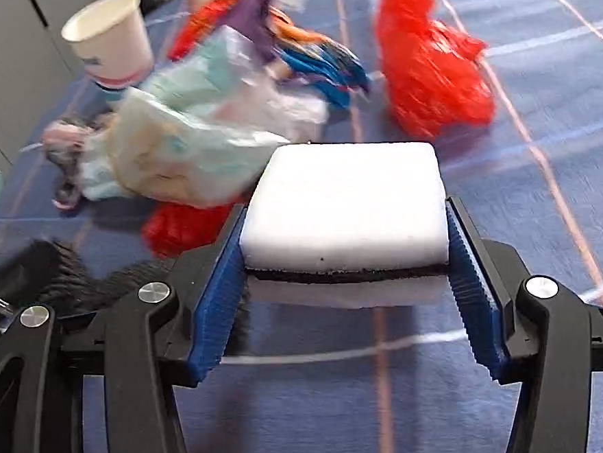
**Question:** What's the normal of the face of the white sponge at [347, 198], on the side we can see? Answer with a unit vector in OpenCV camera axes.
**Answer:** [-0.12, -0.70, -0.71]

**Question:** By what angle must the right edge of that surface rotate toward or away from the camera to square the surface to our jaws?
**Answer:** Turn it 4° away from the camera

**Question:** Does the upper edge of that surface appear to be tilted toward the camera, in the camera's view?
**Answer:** No

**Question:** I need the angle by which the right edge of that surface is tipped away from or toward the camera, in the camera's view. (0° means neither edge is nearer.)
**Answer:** 5° toward the camera

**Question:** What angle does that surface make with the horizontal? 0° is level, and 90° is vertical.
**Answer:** 13°

